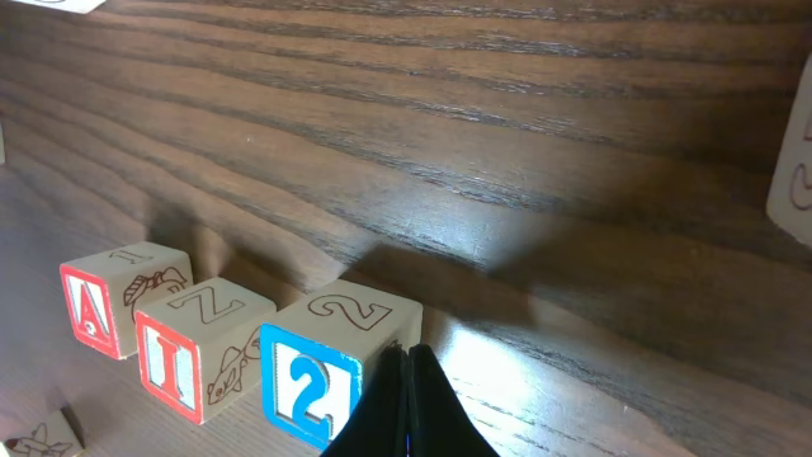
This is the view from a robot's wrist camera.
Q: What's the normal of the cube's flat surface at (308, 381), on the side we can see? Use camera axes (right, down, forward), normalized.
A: (-0.46, 0.21, -0.86)
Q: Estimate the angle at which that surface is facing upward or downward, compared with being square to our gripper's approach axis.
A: 11 degrees up
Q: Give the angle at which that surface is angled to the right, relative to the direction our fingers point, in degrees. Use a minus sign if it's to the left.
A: -28
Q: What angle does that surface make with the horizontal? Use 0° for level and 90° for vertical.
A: 2 degrees
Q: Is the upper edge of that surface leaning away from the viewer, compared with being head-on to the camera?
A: No
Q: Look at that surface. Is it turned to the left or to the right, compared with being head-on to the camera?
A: Left
